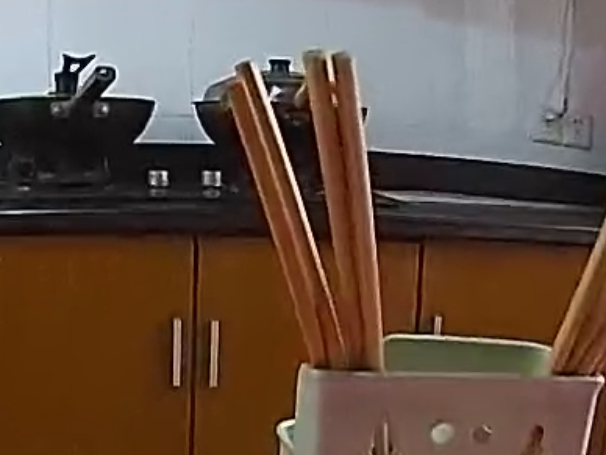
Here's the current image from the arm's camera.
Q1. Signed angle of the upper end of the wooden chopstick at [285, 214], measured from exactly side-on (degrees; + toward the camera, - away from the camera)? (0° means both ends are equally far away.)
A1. 9

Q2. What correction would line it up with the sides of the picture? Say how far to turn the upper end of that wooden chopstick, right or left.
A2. Turn it right by 17°.

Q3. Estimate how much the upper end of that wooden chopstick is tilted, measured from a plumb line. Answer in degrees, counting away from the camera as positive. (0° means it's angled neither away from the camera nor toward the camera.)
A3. -6

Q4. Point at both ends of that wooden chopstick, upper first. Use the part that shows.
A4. [236, 63] and [329, 367]

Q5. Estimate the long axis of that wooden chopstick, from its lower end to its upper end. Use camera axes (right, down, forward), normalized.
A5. [-0.27, -0.95, -0.17]

